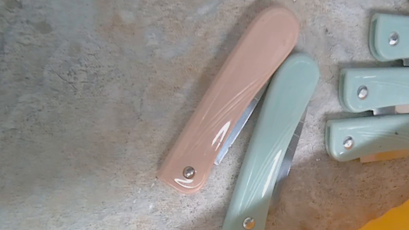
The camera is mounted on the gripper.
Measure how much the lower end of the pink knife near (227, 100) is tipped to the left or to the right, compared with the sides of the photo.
31 degrees to the left
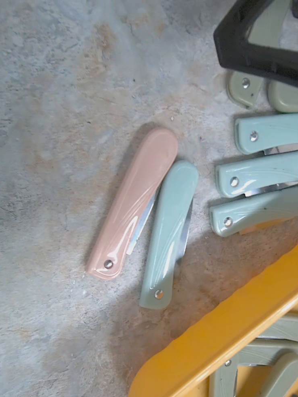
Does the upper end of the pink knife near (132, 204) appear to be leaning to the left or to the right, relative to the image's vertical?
to the right
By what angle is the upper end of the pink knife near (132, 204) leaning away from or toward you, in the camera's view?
3 degrees toward me
